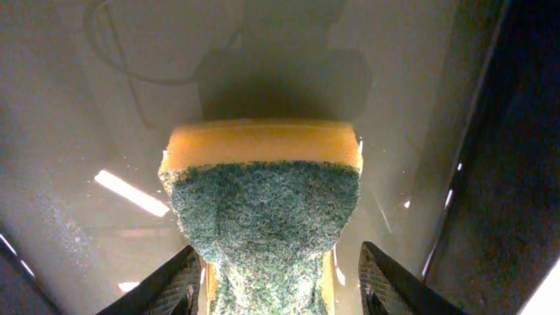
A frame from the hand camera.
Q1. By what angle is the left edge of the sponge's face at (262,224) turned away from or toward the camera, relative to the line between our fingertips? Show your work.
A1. Normal (right, down, forward): [0.02, 0.46, -0.89]
Line between the fingertips: [1.00, 0.01, 0.00]
Result: 2 deg toward.

